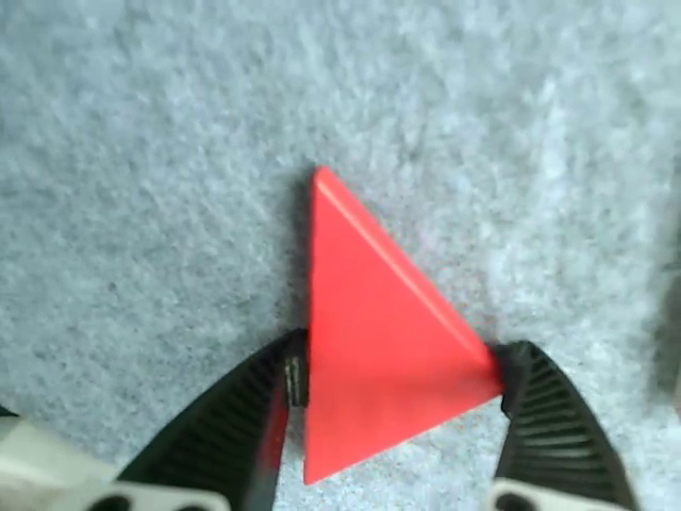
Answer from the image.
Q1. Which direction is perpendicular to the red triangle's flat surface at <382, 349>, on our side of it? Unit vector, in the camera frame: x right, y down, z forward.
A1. [-0.17, 0.48, -0.86]

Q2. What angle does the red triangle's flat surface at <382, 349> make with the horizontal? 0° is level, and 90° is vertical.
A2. 2°

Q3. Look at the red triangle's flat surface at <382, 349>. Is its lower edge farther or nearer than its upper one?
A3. Farther

